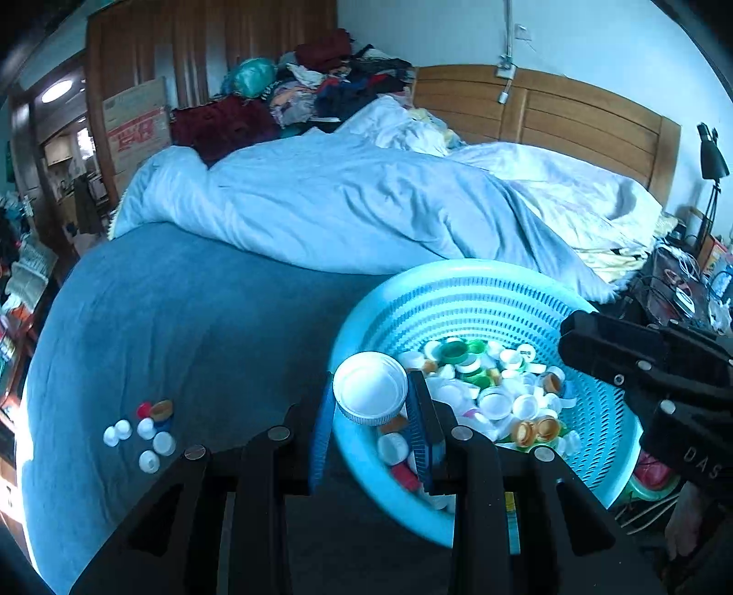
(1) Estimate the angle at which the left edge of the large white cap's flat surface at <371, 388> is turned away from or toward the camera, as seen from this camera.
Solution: toward the camera by 3°
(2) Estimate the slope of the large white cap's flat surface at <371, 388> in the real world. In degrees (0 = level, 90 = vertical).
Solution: 11°
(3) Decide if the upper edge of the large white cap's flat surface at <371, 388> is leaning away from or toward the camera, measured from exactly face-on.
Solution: away from the camera
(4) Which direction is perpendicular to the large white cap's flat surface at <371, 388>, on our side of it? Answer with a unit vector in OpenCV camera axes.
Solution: (0.04, -0.65, -0.76)
